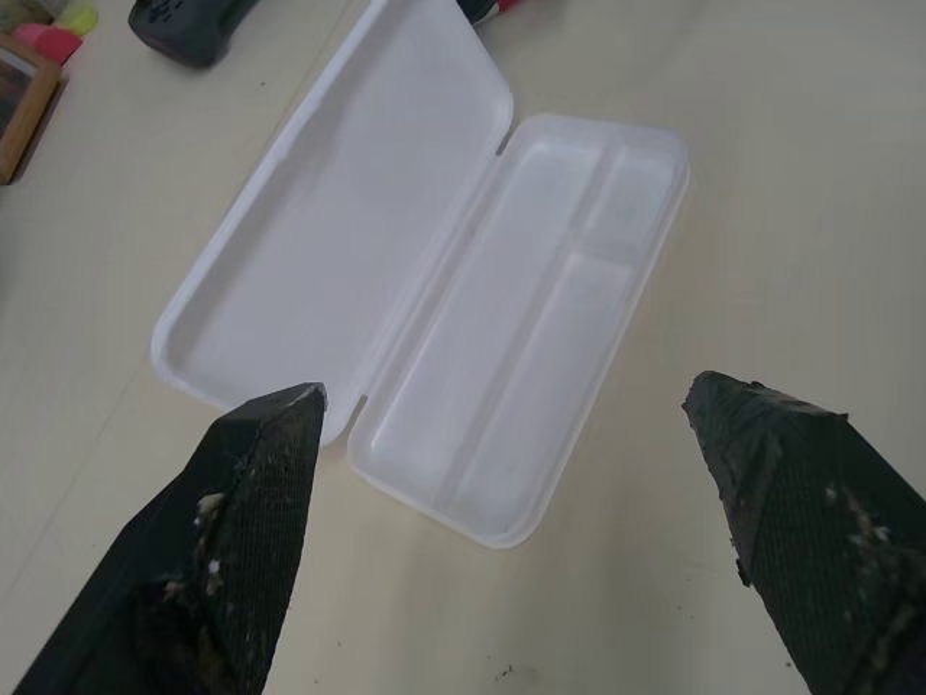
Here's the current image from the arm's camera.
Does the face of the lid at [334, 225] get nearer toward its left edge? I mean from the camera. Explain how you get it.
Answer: Normal (right, down, forward): [0.71, 0.21, -0.67]
Result: Yes
